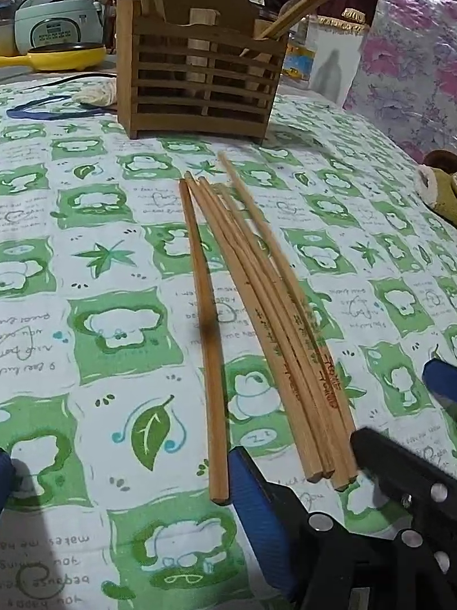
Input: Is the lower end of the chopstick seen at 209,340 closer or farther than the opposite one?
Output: Closer
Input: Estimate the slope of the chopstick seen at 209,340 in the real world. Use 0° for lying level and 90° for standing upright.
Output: 1°
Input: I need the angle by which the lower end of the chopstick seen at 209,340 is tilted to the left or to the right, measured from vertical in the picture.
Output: Right by 7°
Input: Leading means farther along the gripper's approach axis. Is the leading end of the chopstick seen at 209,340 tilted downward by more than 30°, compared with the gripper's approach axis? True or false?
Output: False
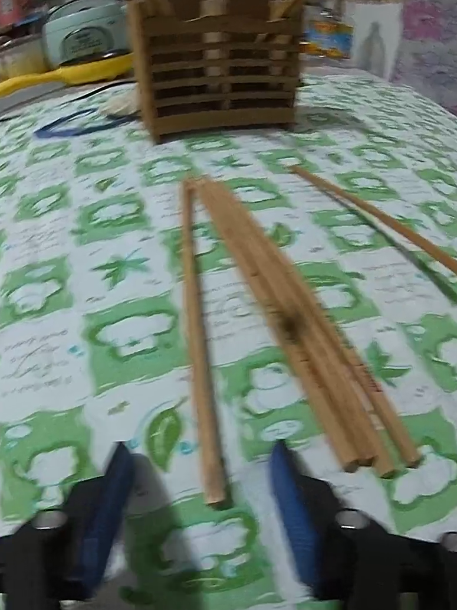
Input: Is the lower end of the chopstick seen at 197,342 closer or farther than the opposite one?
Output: Closer
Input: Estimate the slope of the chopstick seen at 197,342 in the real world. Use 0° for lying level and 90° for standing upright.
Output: 1°
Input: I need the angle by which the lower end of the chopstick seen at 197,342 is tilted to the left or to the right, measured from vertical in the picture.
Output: Right by 6°
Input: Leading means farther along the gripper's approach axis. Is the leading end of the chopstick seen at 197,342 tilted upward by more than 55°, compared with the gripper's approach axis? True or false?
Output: False
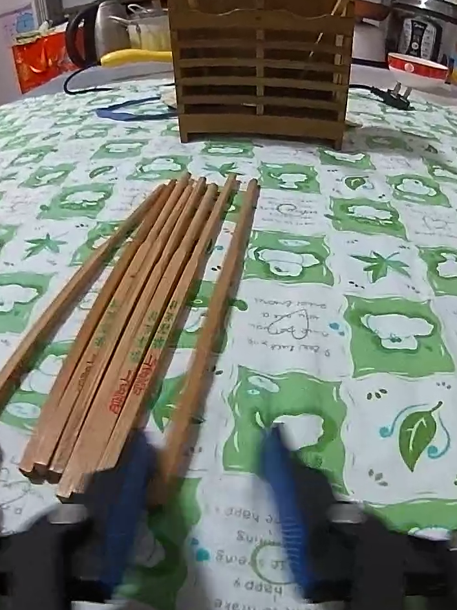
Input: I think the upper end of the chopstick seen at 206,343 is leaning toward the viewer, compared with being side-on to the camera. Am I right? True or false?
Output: False
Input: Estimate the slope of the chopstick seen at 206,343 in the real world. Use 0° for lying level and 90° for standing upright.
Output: 1°
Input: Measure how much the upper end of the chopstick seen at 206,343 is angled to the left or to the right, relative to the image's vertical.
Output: Right by 18°
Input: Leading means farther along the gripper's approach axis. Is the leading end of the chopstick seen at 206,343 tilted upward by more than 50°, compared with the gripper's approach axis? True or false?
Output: False
